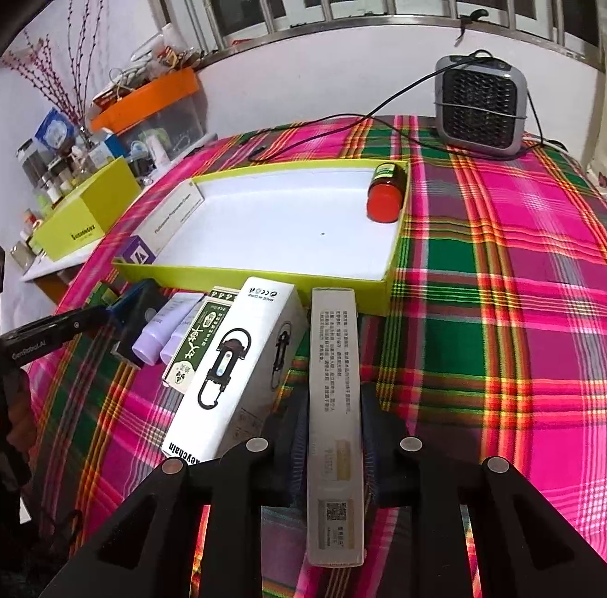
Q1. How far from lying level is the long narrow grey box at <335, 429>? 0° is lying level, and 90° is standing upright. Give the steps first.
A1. Ends: upper <333, 288>; lower <336, 568>
Axis, lower to upper (right, down, forward): x=0.06, y=-0.80, z=0.60
Up: x=-0.26, y=-0.61, z=-0.75
Result: 1°

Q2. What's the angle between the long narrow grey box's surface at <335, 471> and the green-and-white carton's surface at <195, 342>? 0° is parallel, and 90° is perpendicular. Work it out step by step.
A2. Normal (right, down, forward): x=-0.11, y=-0.60, z=-0.79
Other normal: x=-0.28, y=-0.60, z=-0.75
Result: 10°

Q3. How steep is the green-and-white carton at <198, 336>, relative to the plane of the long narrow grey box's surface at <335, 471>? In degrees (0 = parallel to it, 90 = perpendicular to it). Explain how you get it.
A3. Ends: upper <227, 285>; lower <171, 389>
Axis, lower to upper (right, down, forward): x=0.36, y=-0.79, z=0.50
Other normal: x=-0.11, y=-0.60, z=-0.79
Result: 2°

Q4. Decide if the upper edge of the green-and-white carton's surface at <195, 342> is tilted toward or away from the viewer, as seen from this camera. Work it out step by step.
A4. Normal (right, down, forward): x=-0.28, y=-0.60, z=-0.75
Result: Away

